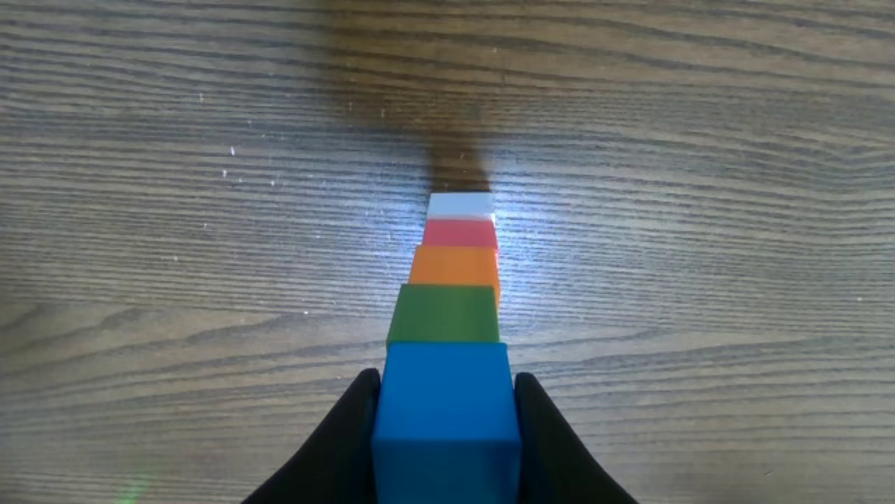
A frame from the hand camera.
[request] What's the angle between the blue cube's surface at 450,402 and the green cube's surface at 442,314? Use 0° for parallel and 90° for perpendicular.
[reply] 3 degrees
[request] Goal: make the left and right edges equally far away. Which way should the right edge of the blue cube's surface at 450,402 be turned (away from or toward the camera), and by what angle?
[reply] turn it 2 degrees toward the camera
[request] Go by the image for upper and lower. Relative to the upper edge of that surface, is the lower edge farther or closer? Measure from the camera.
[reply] closer
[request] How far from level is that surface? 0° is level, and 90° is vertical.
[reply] 84 degrees
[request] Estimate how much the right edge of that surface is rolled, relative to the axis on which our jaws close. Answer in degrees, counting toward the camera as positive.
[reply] 0
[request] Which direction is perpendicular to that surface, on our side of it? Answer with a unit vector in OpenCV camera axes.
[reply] [0.02, -0.86, -0.50]
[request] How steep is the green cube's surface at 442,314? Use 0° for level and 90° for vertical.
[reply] 82 degrees
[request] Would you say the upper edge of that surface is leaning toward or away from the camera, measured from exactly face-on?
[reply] away from the camera
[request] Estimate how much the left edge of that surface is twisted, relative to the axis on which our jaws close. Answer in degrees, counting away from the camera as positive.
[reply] 2
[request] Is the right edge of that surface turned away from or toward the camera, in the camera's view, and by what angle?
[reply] 2 degrees toward the camera
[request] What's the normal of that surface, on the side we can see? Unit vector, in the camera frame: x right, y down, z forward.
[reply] [-0.02, -0.85, -0.53]
